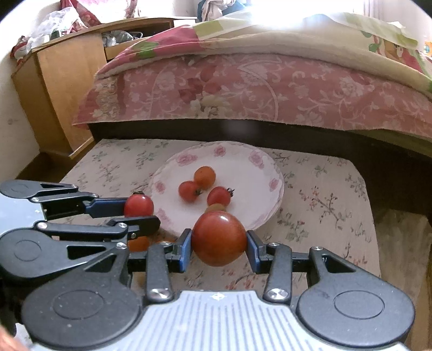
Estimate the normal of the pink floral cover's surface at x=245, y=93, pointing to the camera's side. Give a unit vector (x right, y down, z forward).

x=-0.34, y=0.34, z=-0.88

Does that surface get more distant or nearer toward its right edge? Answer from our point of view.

nearer

